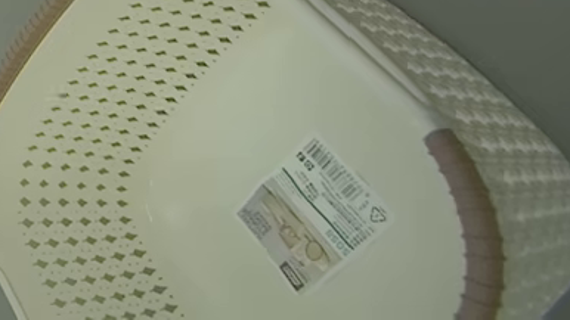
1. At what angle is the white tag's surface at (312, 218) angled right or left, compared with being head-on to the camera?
34° left
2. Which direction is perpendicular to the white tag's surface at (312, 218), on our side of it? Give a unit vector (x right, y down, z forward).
x=-0.56, y=0.13, z=-0.82
